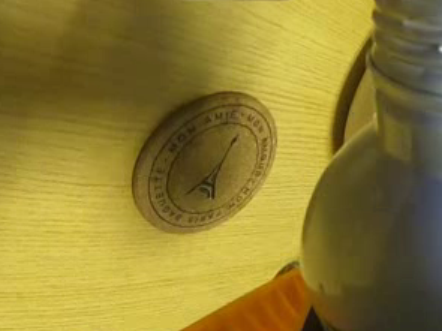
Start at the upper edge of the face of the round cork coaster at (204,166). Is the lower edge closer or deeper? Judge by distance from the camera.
Deeper

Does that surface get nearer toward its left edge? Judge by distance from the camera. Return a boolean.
True

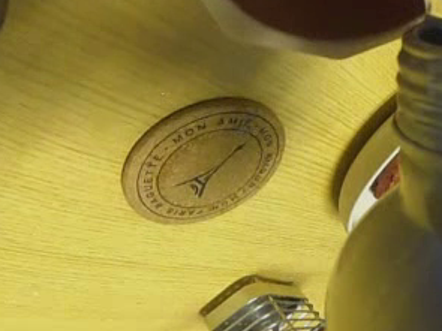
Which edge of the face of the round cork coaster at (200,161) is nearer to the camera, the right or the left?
The left edge

